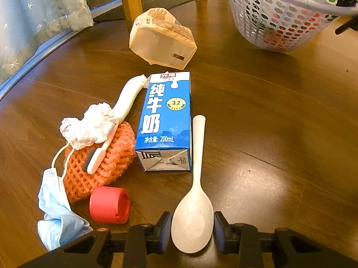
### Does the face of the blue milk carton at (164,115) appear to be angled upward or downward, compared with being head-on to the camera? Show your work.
Normal (right, down, forward): x=-0.10, y=-0.62, z=-0.78
Result: upward

